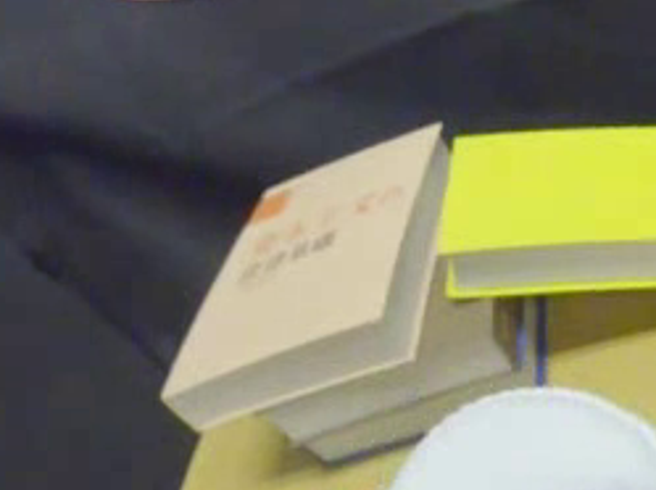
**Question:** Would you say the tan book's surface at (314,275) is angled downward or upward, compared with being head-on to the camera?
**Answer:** upward

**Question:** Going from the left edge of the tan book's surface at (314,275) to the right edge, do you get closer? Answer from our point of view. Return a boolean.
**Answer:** true

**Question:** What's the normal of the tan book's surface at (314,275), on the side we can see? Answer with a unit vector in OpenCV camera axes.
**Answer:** x=-0.51, y=-0.75, z=-0.42

